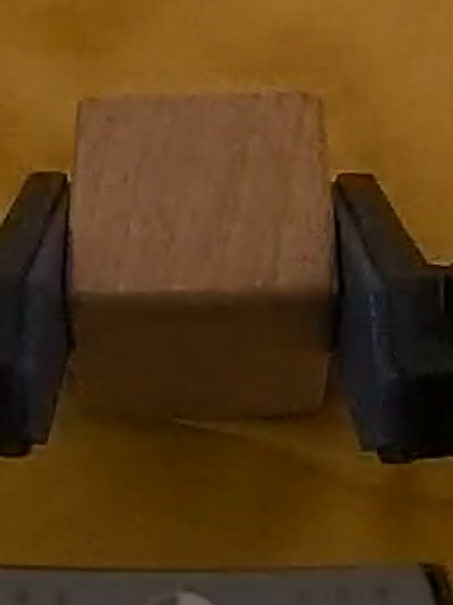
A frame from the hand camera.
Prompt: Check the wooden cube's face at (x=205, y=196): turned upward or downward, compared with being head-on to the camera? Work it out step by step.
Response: Normal (right, down, forward): x=-0.03, y=-0.54, z=-0.84
Result: Up

